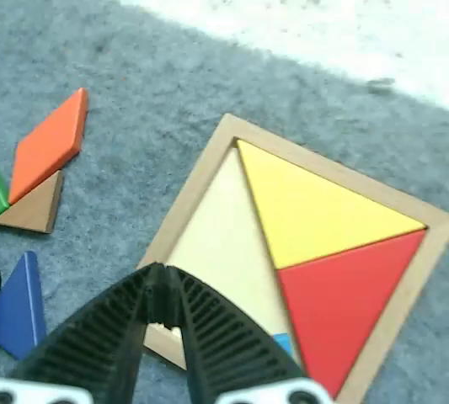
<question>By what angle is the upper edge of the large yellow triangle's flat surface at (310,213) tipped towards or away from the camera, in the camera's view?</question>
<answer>away by 7°</answer>
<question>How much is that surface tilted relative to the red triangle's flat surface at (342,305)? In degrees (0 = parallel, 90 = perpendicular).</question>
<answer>1°</answer>
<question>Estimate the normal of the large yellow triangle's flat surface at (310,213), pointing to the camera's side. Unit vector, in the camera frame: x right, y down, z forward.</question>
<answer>(-0.09, -0.15, -0.99)</answer>
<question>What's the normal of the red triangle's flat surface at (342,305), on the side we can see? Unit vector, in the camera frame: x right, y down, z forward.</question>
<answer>(-0.09, -0.14, -0.99)</answer>
